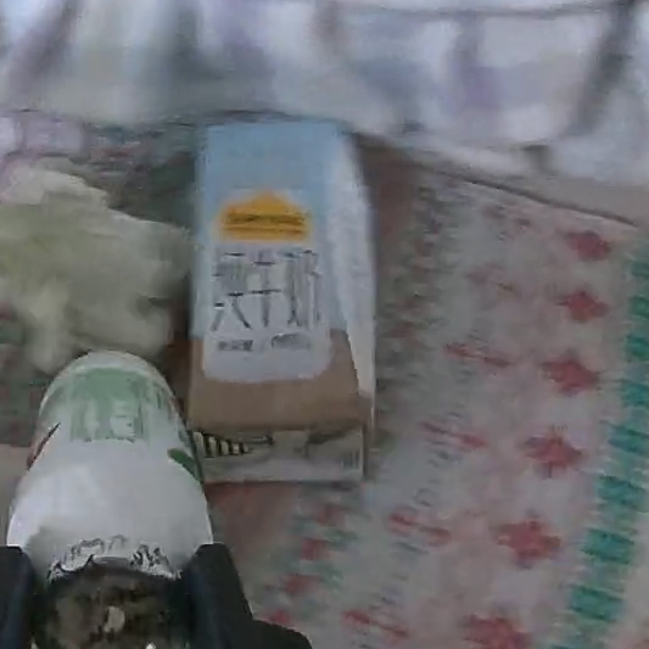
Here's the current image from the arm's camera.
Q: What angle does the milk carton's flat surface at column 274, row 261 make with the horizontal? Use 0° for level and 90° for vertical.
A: 4°
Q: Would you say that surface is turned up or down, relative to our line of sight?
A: up
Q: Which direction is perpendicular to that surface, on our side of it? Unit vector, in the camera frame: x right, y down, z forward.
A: [0.01, -0.62, -0.78]
